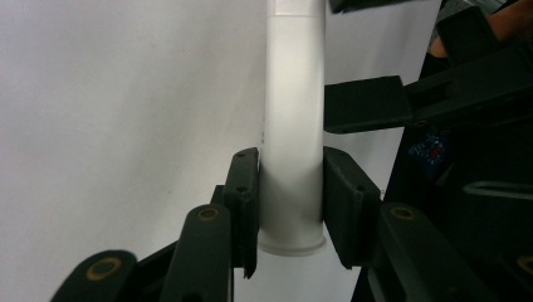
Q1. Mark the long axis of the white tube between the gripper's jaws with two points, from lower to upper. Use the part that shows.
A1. x=286, y=255 and x=301, y=0

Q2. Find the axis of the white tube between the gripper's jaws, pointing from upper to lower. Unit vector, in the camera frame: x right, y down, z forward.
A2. [-0.06, 1.00, 0.04]

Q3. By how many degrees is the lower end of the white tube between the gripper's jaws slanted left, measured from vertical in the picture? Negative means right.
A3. 3

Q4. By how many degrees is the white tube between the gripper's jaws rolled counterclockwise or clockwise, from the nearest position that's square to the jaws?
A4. 3 degrees clockwise.

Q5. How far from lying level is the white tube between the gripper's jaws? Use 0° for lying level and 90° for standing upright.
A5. 6 degrees.

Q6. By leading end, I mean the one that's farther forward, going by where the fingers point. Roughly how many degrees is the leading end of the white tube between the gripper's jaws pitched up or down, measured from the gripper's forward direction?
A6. 75 degrees up.

